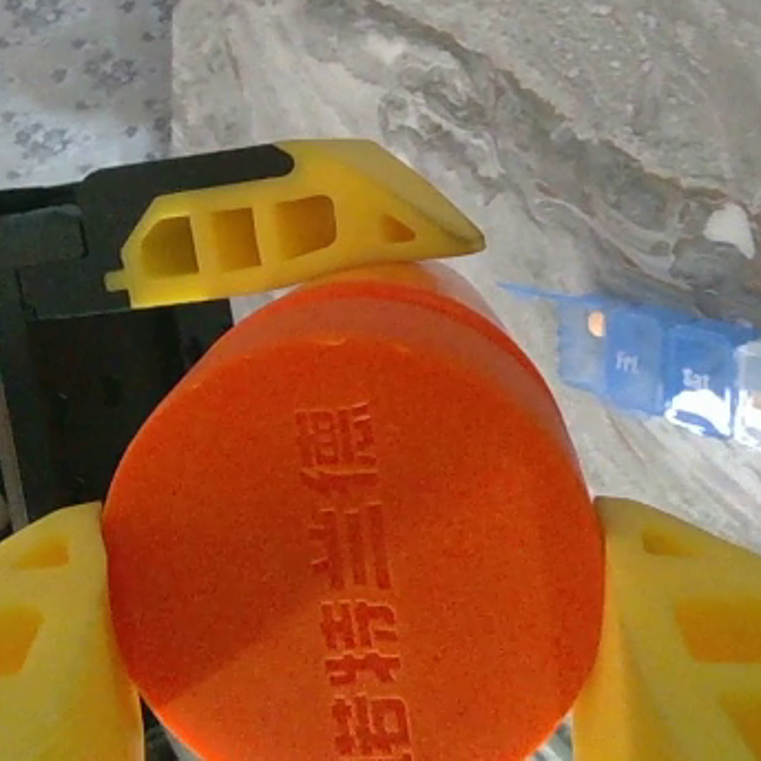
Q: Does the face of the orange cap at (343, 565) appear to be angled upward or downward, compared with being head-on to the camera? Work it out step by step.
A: Normal (right, down, forward): (-0.07, 0.24, -0.97)
Result: down
